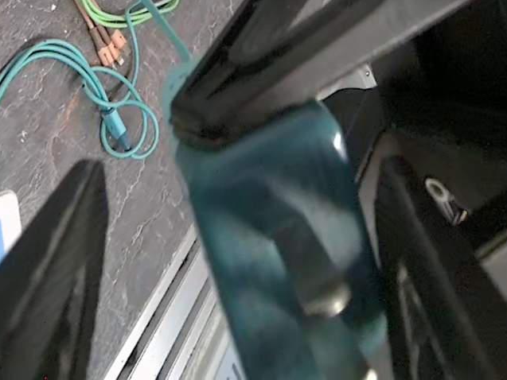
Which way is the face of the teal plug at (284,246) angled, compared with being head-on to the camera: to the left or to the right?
right
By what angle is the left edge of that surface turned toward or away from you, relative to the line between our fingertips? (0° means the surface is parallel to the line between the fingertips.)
8 degrees toward
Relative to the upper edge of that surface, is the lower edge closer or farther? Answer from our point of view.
farther
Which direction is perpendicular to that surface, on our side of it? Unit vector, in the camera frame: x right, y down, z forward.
(0.17, 0.54, -0.82)
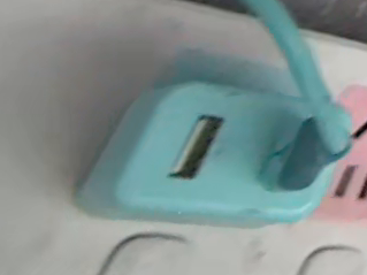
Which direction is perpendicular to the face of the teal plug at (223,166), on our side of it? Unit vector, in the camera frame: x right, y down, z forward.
(0.15, -0.01, -0.99)
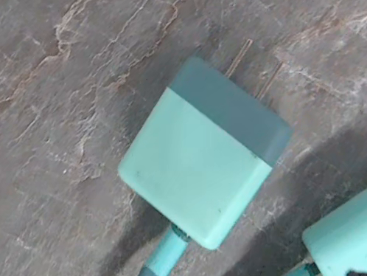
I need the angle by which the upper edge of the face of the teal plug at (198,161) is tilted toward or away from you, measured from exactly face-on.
9 degrees toward
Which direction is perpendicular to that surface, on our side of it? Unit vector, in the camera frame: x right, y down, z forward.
(-0.04, 0.12, -0.99)
